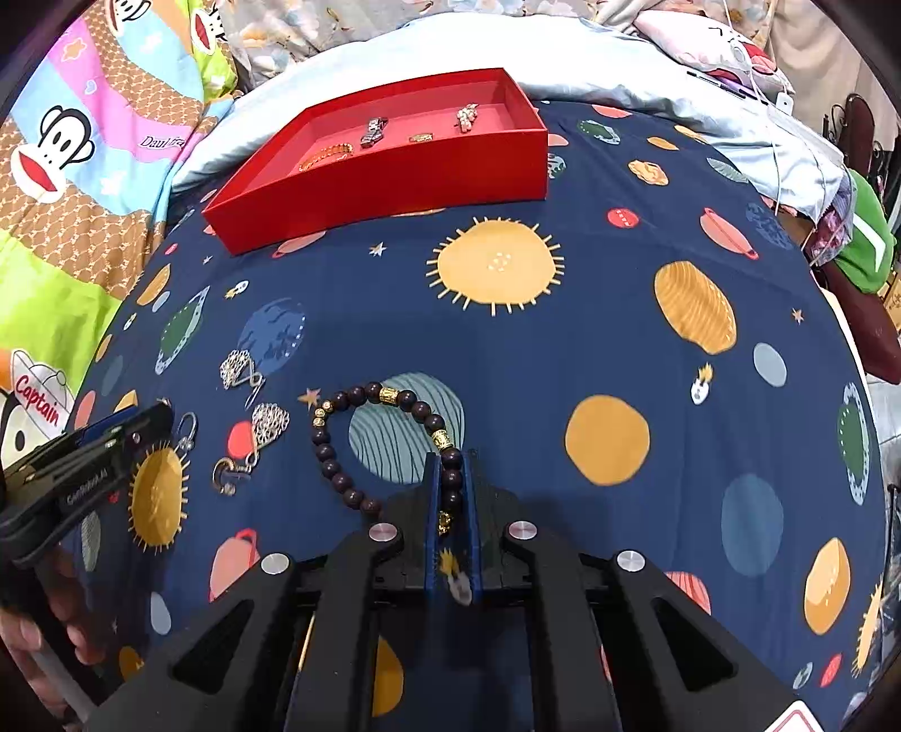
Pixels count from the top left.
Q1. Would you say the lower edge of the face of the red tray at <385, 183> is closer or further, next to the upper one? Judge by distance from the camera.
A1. Further.

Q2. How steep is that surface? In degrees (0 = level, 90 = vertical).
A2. 90 degrees.

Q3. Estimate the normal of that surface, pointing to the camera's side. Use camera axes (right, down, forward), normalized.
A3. [-0.01, 0.87, -0.50]

